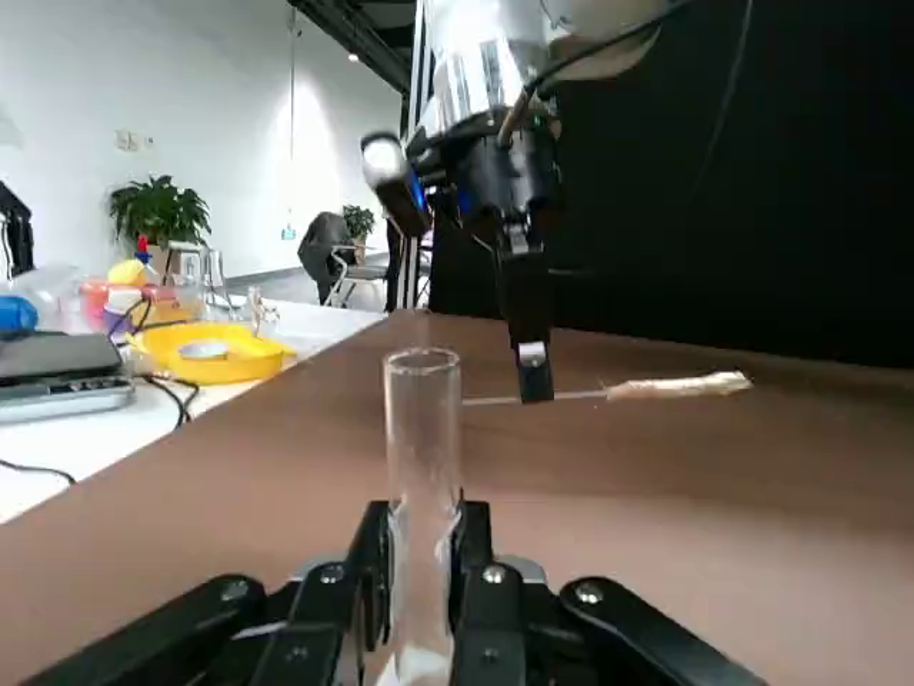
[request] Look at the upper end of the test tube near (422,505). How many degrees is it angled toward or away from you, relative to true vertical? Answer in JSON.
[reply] {"direction": "away", "degrees": 6}
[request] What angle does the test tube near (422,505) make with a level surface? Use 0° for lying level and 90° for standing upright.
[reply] 83 degrees
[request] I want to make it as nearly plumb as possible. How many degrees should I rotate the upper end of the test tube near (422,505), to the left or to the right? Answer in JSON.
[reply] {"turn": "right", "degrees": 3}
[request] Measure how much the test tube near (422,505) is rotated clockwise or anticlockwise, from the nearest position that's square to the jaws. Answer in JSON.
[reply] {"direction": "clockwise", "degrees": 2}
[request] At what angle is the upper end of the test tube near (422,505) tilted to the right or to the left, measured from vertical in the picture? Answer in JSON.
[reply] {"direction": "right", "degrees": 1}
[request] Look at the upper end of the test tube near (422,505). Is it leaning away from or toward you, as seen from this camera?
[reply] toward
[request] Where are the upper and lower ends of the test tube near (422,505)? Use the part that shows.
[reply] (425,349) and (419,685)
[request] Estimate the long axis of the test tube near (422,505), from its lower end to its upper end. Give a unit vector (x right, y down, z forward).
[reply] [0.03, -0.99, -0.12]
